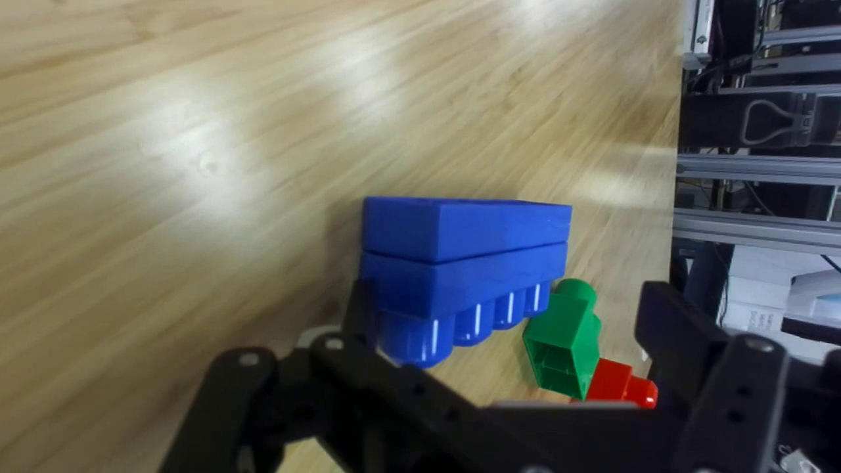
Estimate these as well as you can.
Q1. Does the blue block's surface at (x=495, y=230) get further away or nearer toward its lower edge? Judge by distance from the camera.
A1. further away

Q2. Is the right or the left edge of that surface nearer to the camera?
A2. the left edge

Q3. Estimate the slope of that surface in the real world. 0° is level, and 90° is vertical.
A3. 2 degrees

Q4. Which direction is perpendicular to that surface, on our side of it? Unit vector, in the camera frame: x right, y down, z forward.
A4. x=0.80, y=0.12, z=-0.59

